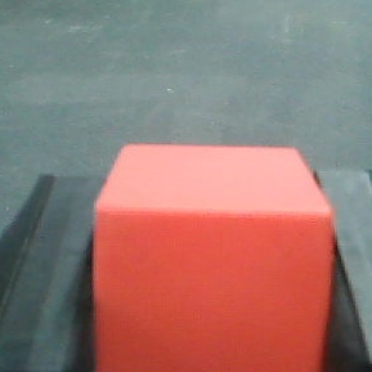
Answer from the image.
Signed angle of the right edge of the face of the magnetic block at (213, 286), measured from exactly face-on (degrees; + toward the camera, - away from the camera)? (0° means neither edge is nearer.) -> -3
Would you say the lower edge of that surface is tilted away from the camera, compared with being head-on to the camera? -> yes
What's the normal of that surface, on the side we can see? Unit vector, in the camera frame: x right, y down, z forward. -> (0.01, 0.42, -0.91)
